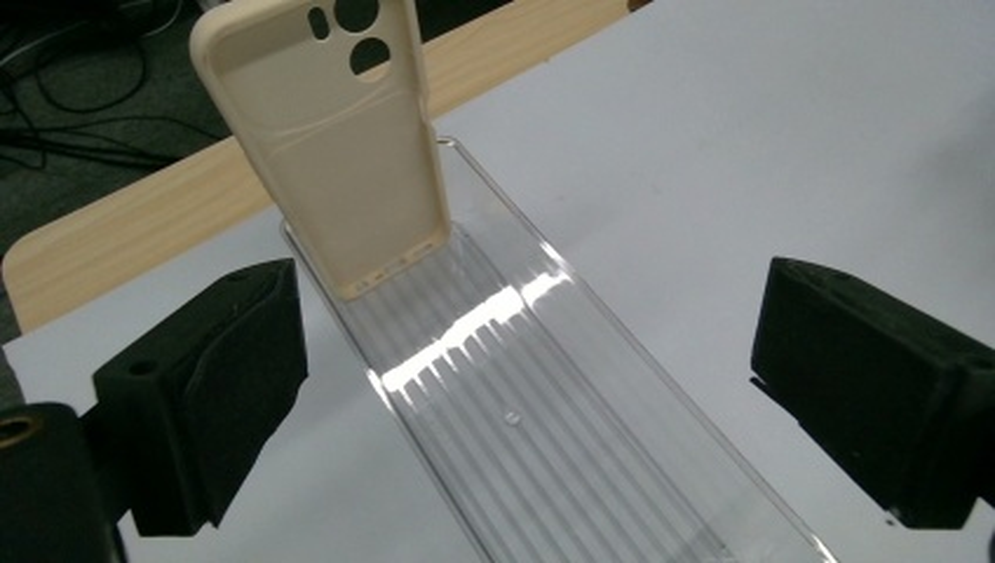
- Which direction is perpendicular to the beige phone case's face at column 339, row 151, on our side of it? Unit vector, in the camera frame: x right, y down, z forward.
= (0.59, 0.66, -0.48)
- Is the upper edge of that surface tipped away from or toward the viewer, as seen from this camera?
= toward
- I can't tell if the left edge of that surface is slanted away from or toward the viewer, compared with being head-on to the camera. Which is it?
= toward
